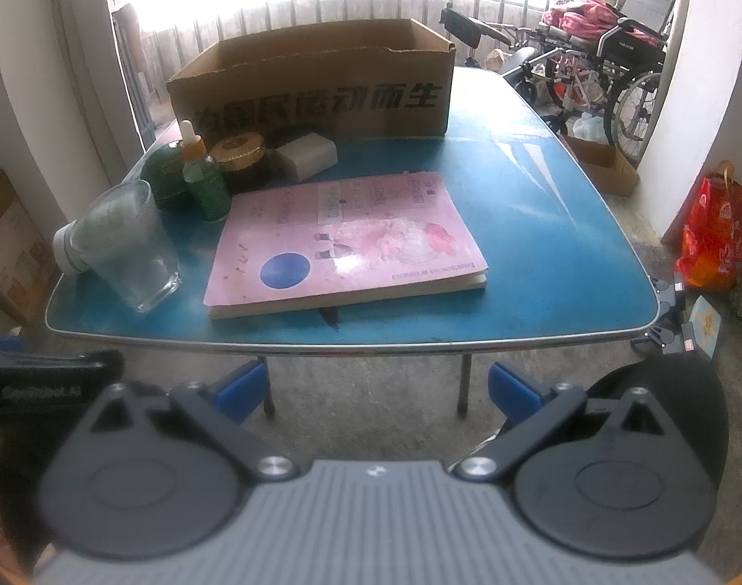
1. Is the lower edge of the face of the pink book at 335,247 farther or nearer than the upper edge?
Nearer
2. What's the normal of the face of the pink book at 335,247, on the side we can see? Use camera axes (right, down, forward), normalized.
[-0.04, -0.64, -0.77]
